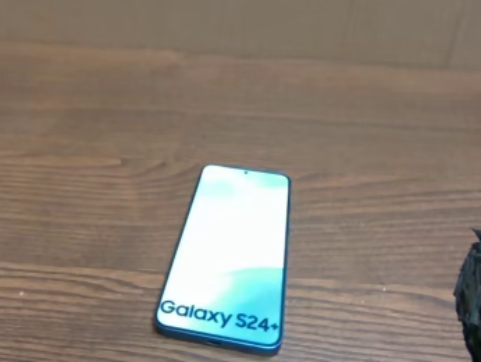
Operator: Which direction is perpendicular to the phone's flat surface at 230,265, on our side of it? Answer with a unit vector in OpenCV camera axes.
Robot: (0.07, -0.77, -0.63)
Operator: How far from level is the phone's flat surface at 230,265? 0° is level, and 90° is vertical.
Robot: 1°.
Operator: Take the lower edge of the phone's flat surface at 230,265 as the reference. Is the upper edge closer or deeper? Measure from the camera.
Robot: Deeper.
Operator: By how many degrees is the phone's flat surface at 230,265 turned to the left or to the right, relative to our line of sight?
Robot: Right by 4°.
